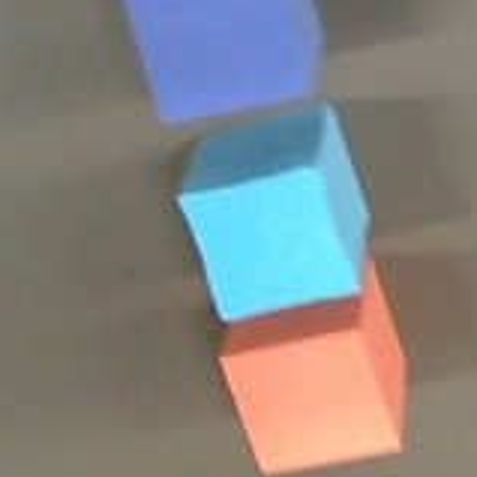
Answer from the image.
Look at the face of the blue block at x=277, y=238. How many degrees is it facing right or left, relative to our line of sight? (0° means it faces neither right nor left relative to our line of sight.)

left by 11 deg

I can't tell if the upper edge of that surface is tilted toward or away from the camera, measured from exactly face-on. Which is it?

toward the camera

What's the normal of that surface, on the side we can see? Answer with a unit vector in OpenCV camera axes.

[-0.19, 0.50, -0.84]

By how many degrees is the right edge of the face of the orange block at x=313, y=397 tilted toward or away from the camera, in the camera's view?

toward the camera by 7 deg

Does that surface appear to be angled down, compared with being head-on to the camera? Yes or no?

yes

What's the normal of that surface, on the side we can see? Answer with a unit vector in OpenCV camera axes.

[-0.16, 0.47, -0.87]

